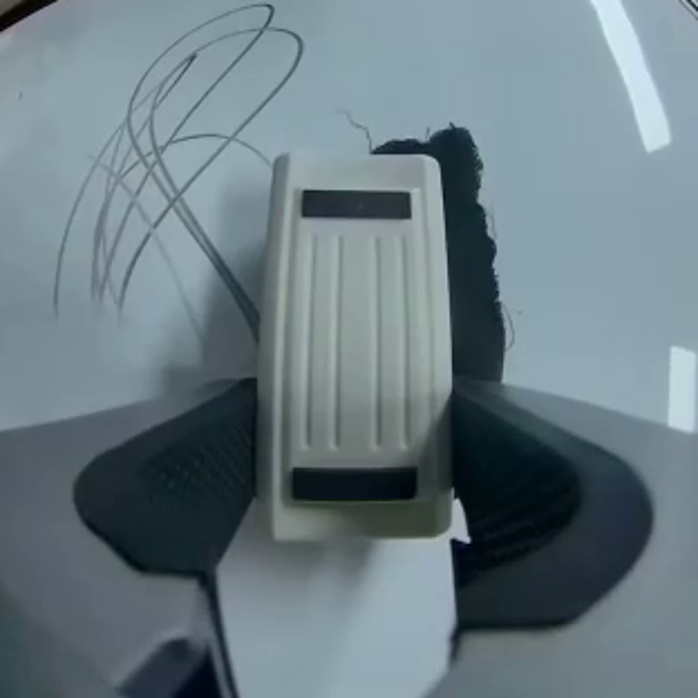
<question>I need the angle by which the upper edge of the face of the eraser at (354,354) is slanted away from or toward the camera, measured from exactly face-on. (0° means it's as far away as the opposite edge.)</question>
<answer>5° toward the camera</answer>
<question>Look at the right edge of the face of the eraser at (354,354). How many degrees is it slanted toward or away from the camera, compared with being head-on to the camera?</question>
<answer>3° away from the camera</answer>
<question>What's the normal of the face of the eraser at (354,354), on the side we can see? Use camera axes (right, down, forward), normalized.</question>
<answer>(0.03, 0.07, -1.00)</answer>
